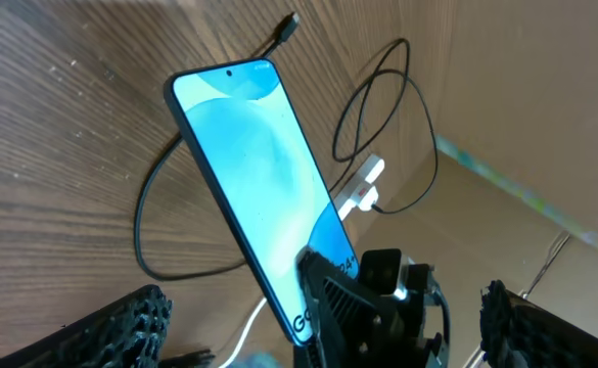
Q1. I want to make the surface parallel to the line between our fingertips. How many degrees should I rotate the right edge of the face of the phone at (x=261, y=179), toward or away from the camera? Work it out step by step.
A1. Normal (right, down, forward): x=0.68, y=-0.14, z=-0.72
Line between the fingertips: x=1.00, y=0.01, z=-0.09
Result: Turn it 47 degrees toward the camera.

